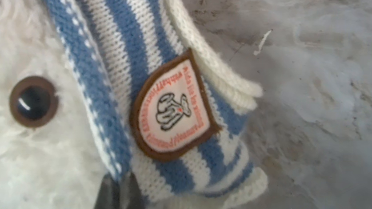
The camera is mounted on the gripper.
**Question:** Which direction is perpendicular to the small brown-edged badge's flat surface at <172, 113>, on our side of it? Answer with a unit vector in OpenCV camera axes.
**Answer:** (0.57, 0.18, -0.80)

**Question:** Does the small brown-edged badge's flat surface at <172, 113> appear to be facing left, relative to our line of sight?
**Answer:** no

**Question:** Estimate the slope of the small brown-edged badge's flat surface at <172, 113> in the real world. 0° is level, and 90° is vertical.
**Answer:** 36 degrees

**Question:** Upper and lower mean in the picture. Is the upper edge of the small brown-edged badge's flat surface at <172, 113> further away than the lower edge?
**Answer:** no

